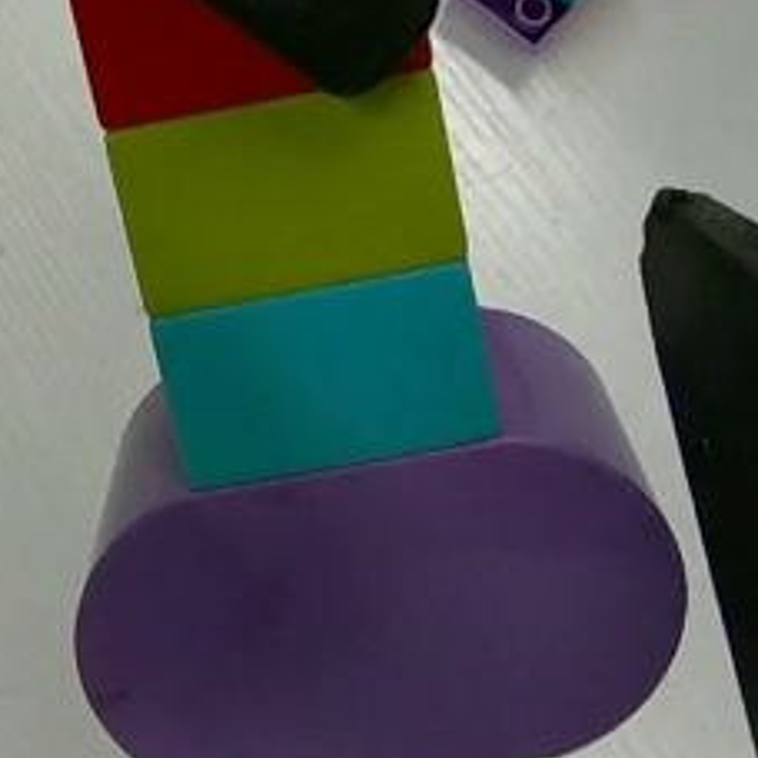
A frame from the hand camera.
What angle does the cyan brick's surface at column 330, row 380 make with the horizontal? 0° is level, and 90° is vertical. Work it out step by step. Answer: Normal (right, down, forward): [0.02, 0.40, -0.92]
Up: [0.08, -0.09, -0.99]
Result: 29°
